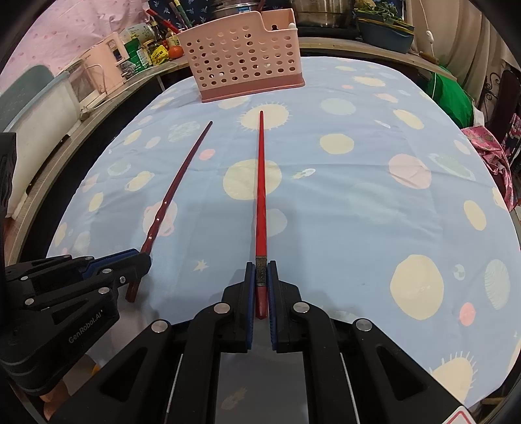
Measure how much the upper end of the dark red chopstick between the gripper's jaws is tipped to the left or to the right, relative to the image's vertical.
0°
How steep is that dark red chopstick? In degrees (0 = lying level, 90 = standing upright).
1°
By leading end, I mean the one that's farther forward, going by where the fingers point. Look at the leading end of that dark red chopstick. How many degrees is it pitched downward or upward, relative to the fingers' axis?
41° up
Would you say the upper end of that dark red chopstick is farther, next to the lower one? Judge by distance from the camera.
yes
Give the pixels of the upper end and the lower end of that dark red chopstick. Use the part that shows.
column 261, row 110 and column 261, row 319
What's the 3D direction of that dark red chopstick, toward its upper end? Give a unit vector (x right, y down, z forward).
(0.00, -0.81, 0.59)
